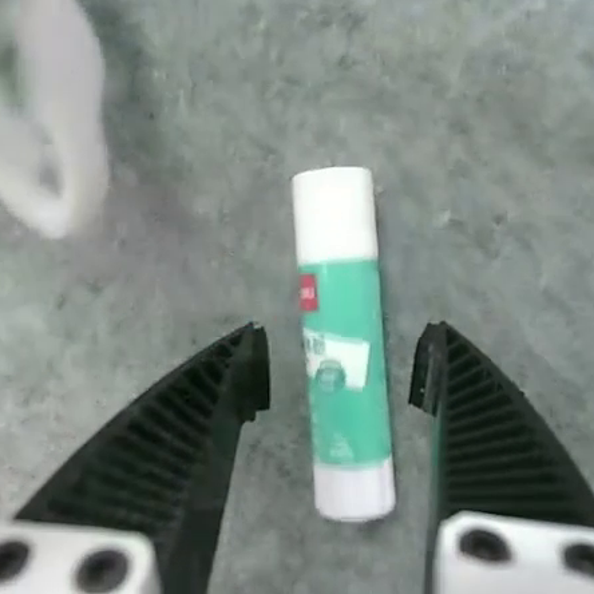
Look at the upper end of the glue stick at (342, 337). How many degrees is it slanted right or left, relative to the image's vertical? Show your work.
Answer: Ends: upper (325, 168); lower (362, 521)
Result: Left by 6°.
